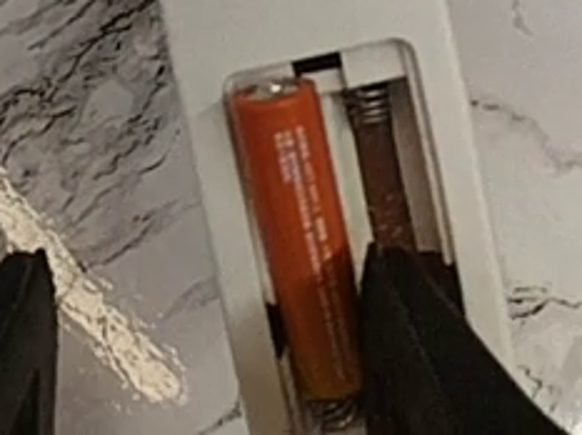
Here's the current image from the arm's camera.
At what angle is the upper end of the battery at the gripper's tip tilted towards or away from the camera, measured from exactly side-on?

Towards the camera by 20 deg.

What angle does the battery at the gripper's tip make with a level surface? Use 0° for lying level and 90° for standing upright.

30 deg.

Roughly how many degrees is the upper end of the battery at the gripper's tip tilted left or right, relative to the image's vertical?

Left by 12 deg.

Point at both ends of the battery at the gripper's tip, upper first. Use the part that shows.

(270, 80) and (337, 405)

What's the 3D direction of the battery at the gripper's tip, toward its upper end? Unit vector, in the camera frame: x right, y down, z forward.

(-0.20, -0.93, -0.30)

